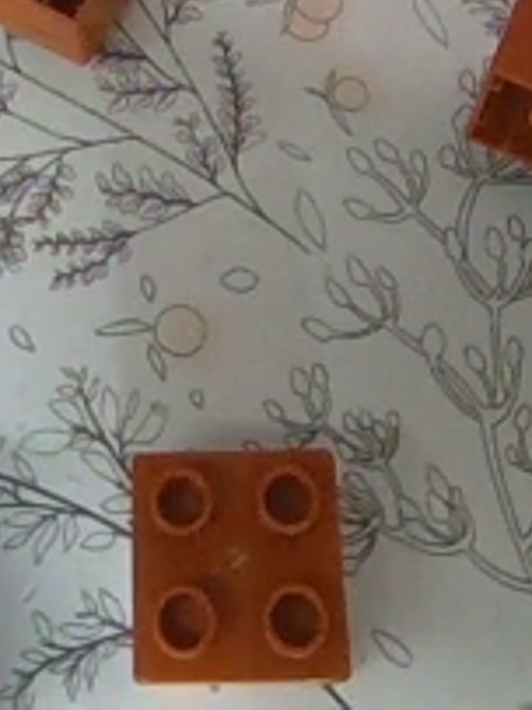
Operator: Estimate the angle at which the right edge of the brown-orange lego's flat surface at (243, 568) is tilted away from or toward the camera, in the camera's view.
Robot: 1° toward the camera
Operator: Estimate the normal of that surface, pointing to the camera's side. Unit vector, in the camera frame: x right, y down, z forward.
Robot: [-0.01, -0.23, -0.97]
